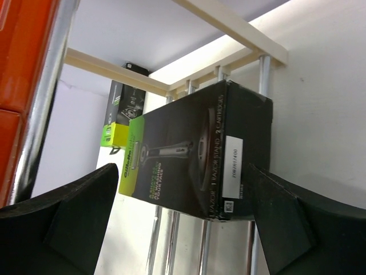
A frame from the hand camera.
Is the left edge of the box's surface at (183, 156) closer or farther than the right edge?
Farther

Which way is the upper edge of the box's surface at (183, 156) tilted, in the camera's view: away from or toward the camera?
Away from the camera

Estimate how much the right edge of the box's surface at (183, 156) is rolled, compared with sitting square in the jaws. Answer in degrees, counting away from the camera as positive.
-55

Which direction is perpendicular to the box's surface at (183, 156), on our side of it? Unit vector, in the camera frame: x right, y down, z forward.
x=-0.81, y=-0.20, z=-0.55

